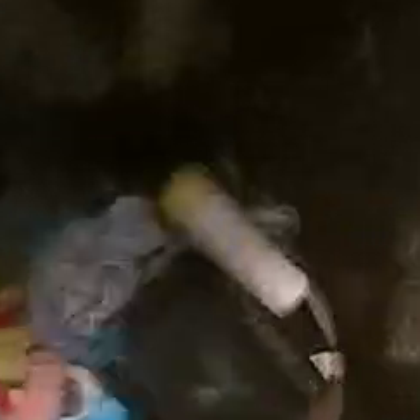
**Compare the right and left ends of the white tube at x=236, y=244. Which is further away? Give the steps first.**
Ends: right x=306, y=307; left x=167, y=180
Axis, left to right (right, down, forward): [0.73, 0.67, 0.13]
Result: Right

